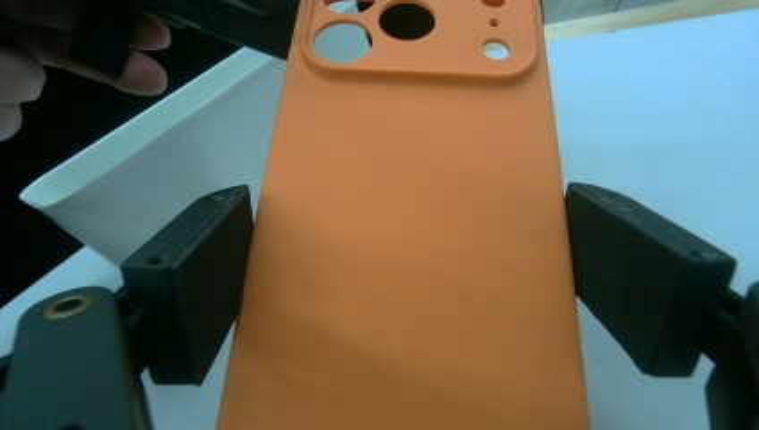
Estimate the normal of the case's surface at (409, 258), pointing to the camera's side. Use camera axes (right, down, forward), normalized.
[-0.03, -0.30, -0.95]
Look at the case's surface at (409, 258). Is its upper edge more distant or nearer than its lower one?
More distant
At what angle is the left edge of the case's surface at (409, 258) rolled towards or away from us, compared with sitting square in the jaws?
Away by 2 deg
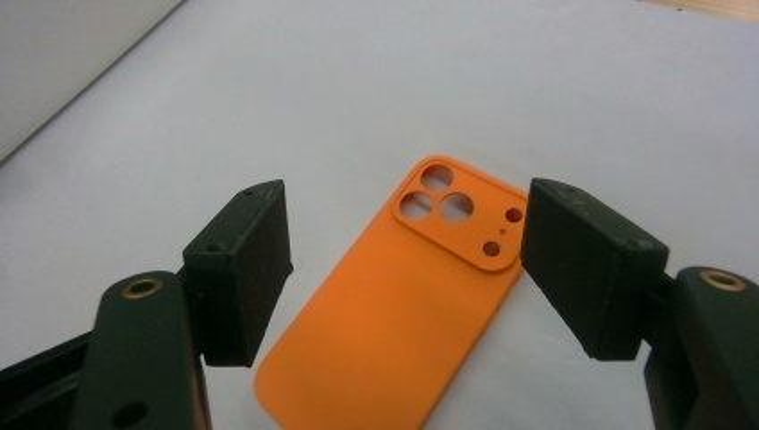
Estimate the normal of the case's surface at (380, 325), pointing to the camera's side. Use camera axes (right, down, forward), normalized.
[-0.21, -0.44, -0.88]
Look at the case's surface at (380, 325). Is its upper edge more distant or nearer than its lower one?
More distant
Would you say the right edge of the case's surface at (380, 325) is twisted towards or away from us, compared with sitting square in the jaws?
Towards
